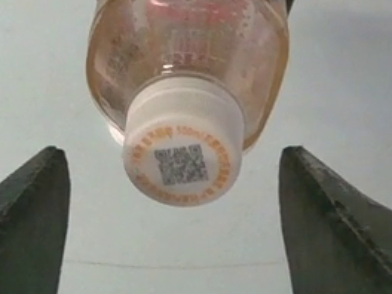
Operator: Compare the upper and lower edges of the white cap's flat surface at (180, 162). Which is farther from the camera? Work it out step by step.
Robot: Normal (right, down, forward): x=0.00, y=0.59, z=-0.80
Result: lower
